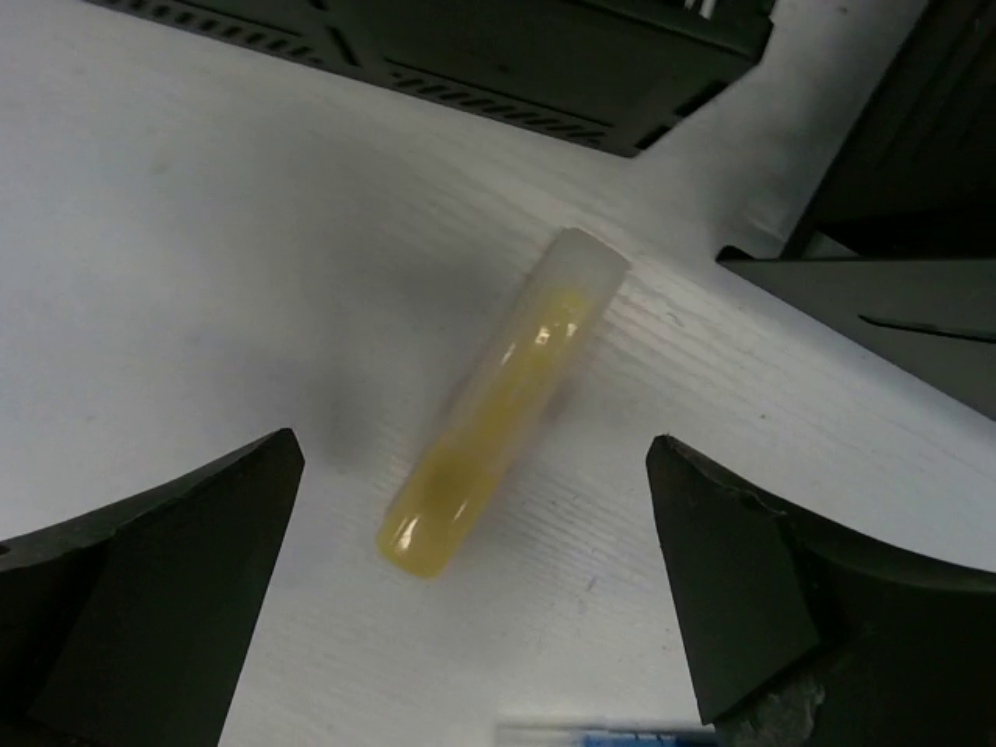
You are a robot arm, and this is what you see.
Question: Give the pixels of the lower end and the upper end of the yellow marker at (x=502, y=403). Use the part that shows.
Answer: (x=406, y=572) and (x=595, y=237)

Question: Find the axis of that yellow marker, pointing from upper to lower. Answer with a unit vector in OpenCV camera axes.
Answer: [-0.49, 0.87, 0.06]

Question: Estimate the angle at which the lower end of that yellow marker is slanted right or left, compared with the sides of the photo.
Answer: 29° left

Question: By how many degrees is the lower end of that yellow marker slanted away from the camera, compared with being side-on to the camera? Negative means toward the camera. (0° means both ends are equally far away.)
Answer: 6

